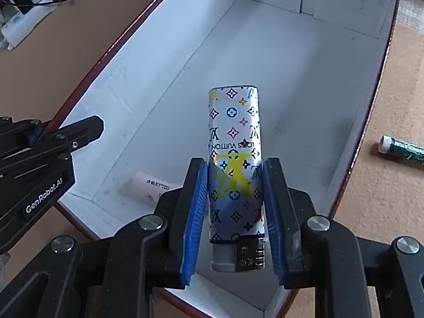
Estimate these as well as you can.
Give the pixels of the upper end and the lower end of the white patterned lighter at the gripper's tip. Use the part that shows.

[232, 85] and [237, 271]

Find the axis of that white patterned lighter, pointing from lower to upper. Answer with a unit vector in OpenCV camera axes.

[-0.01, -1.00, 0.09]

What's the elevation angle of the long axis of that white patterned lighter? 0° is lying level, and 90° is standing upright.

14 degrees

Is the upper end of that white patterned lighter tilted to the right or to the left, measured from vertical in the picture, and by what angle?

2 degrees to the left

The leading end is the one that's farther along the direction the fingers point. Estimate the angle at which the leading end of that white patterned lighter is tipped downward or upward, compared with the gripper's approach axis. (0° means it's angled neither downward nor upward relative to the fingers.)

57 degrees upward

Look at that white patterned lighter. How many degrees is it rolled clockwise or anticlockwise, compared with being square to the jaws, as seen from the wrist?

2 degrees anticlockwise

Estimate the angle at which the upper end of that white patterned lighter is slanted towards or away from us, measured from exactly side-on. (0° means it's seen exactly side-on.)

1 degree away from us

